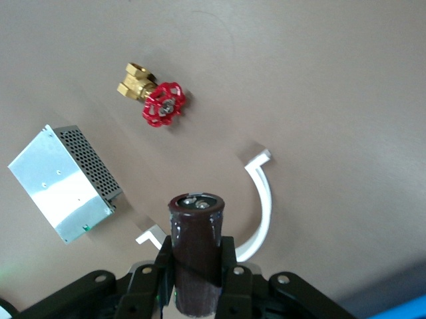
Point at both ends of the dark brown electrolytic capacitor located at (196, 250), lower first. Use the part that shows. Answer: (198, 316) and (194, 193)
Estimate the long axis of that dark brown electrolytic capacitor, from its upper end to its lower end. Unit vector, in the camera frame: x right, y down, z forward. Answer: [0.01, 0.99, 0.17]
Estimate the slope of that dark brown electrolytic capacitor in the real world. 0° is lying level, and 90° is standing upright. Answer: 4°
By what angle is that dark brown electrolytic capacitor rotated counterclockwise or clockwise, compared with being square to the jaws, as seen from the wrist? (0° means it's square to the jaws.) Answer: 0°
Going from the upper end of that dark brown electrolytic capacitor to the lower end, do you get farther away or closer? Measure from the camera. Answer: Farther away
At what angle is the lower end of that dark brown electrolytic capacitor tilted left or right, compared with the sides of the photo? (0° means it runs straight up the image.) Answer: 2° right
